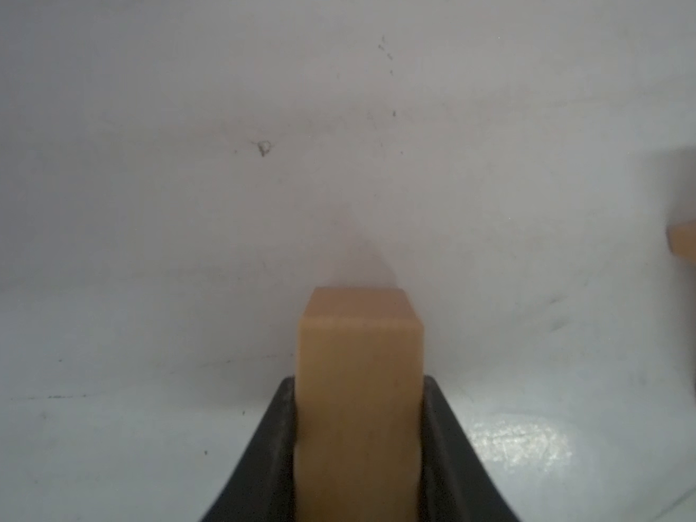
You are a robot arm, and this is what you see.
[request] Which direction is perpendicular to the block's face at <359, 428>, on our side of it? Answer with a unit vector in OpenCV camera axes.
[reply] x=0.00, y=0.11, z=-0.99
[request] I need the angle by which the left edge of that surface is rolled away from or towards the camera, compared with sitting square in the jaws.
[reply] Towards the camera by 1°.
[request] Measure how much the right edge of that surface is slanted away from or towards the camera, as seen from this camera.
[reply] Away from the camera by 2°.
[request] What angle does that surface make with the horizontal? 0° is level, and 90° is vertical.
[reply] 4°.
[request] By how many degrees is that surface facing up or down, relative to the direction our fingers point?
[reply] Up by 30°.
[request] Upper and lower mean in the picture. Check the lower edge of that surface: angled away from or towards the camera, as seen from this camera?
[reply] Away from the camera.
